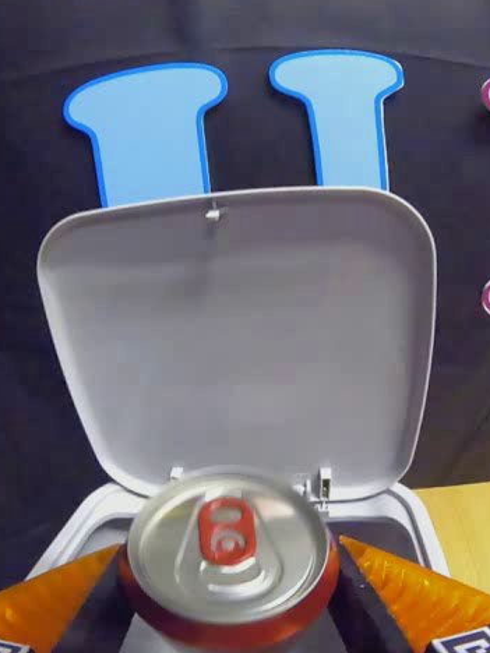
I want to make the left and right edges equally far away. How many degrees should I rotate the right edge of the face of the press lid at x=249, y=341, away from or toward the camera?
turn it 5 degrees away from the camera
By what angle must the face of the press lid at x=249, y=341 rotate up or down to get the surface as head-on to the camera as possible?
turn it 27 degrees up
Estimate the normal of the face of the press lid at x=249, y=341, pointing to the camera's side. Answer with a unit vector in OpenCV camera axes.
x=-0.09, y=0.41, z=-0.91
